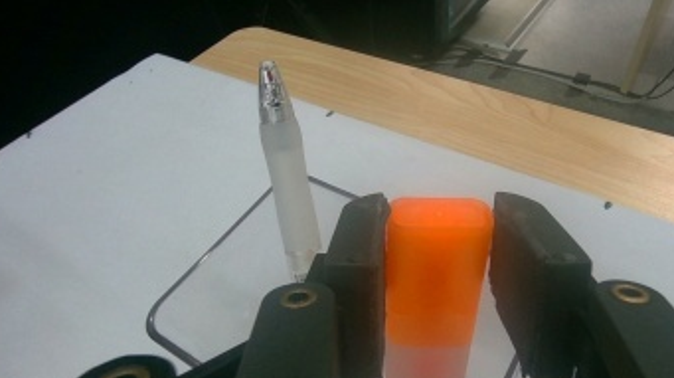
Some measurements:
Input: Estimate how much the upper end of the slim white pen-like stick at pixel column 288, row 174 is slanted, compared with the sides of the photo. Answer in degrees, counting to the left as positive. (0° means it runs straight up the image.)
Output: 12
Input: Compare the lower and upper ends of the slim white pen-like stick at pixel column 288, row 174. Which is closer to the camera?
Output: the upper end
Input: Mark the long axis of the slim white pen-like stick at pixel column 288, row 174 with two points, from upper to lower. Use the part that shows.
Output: column 264, row 62 and column 310, row 278
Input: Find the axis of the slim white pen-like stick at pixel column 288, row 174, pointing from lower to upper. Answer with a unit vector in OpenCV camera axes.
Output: x=-0.15, y=-0.96, z=-0.25
